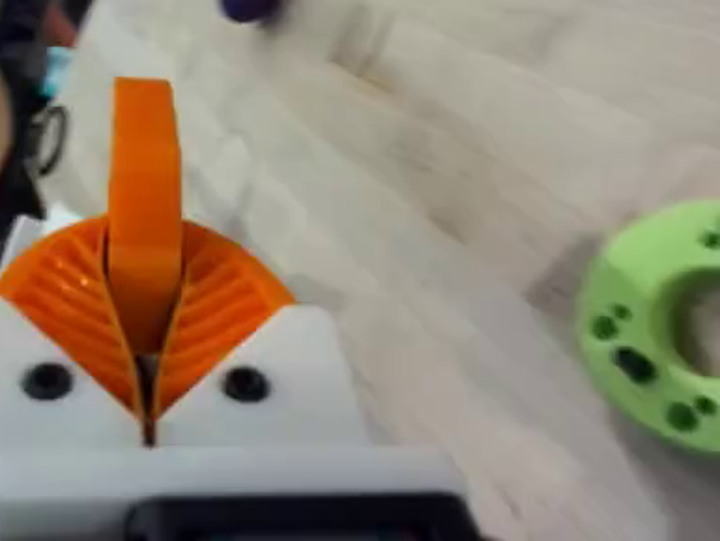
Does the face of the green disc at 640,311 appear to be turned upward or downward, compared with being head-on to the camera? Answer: Up
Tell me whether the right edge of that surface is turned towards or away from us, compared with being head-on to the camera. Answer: Towards
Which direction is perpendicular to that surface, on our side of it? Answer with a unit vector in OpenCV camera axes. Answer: [-0.68, -0.21, -0.71]
